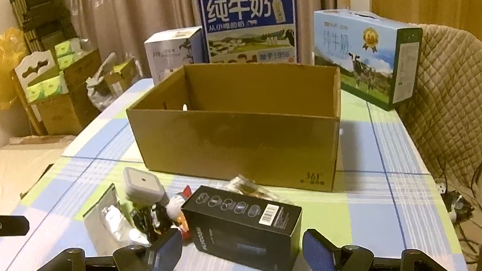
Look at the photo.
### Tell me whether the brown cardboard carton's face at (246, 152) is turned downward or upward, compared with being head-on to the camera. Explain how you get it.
Normal (right, down, forward): [-0.28, 0.55, -0.78]
Result: Down.

